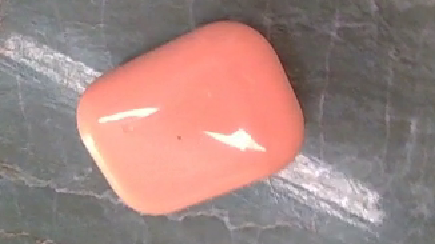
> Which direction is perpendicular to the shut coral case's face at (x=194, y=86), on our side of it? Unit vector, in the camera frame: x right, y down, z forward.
x=-0.15, y=0.13, z=-0.98
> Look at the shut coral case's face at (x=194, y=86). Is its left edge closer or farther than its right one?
farther
